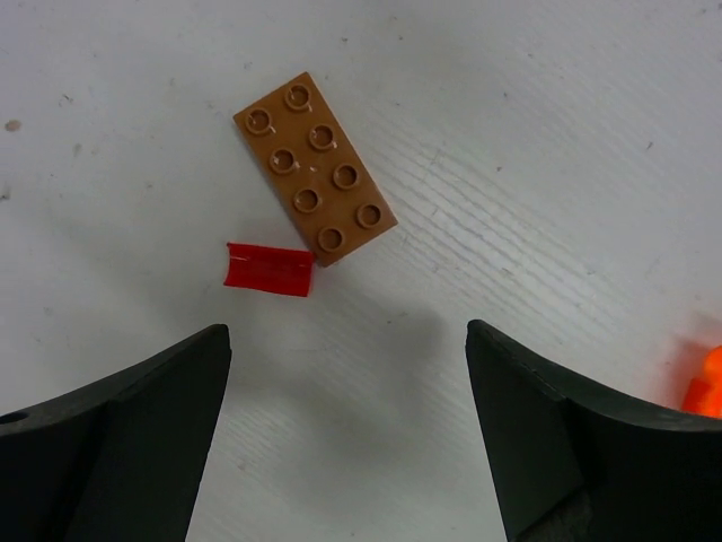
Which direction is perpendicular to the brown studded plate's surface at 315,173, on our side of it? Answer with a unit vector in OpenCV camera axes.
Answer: x=0.00, y=0.06, z=-1.00
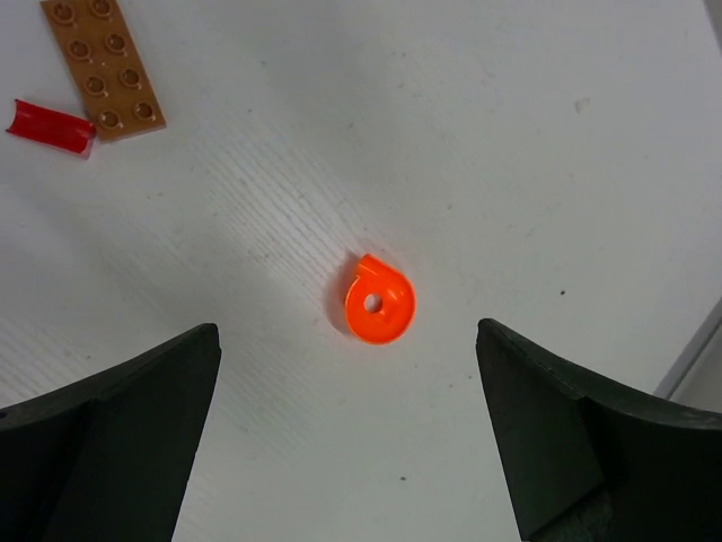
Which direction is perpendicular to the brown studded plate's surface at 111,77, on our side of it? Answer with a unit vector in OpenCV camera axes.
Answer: x=0.38, y=0.09, z=-0.92
